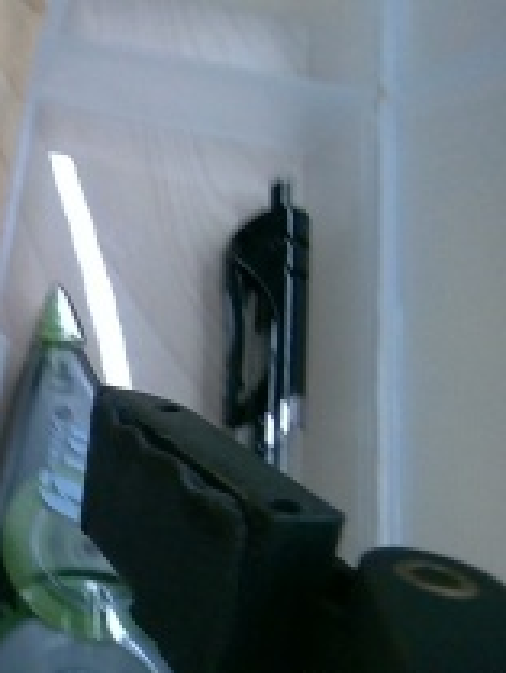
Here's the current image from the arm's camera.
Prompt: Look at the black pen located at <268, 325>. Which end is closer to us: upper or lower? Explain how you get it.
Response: Ends: upper <274, 182>; lower <261, 464>
Axis, lower to upper (right, down, forward): x=0.03, y=-0.89, z=0.46
Result: Lower.

